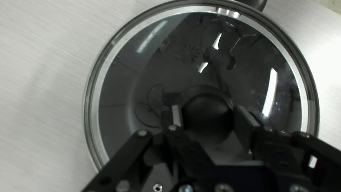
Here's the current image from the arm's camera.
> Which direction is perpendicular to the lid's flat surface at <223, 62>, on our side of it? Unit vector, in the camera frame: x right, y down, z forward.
(-0.04, 0.06, -1.00)
